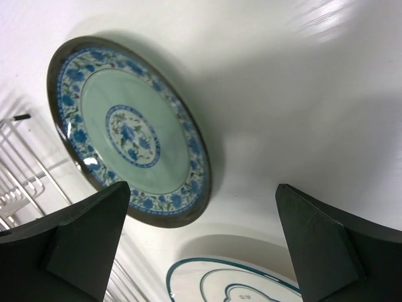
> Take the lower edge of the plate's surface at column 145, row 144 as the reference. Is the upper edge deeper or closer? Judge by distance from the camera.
Closer.
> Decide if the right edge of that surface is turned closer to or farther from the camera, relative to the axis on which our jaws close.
Closer.
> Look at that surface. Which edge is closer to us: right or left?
Right.
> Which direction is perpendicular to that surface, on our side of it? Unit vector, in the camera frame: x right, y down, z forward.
(-0.45, 0.43, -0.78)
